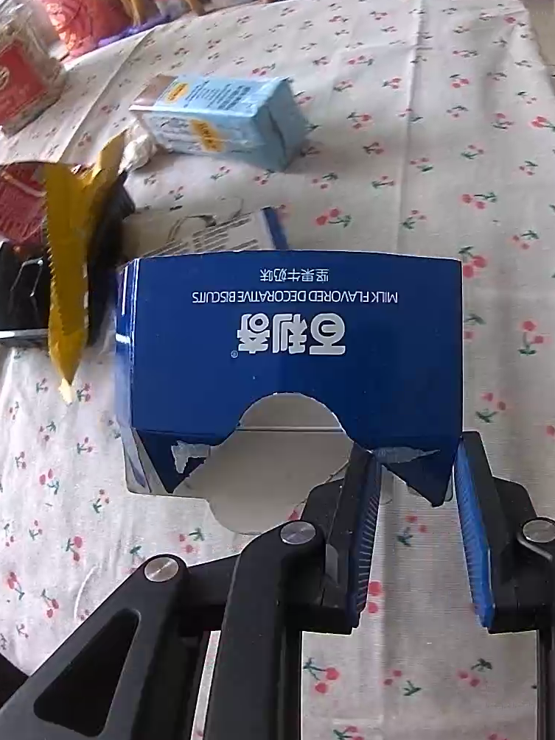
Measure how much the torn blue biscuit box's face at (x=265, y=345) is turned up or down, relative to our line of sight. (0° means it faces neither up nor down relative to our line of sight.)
Up by 3 degrees

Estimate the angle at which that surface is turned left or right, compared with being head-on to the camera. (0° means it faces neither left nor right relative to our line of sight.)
Left by 13 degrees

